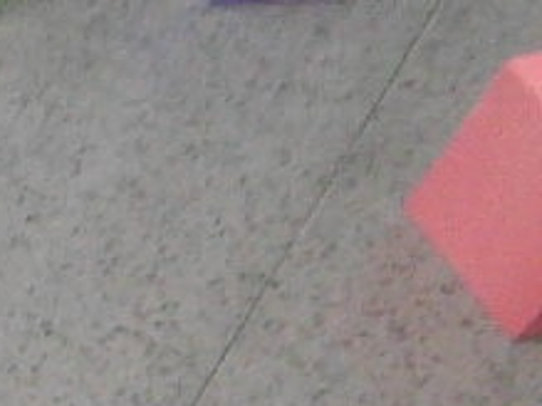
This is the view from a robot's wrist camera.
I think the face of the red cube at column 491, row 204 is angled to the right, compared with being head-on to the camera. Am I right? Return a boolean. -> False
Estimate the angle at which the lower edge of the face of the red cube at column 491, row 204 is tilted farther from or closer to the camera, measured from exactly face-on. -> Farther from the camera by 11°.
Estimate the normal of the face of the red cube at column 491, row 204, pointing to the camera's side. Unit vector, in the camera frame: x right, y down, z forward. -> x=-0.78, y=0.14, z=-0.61
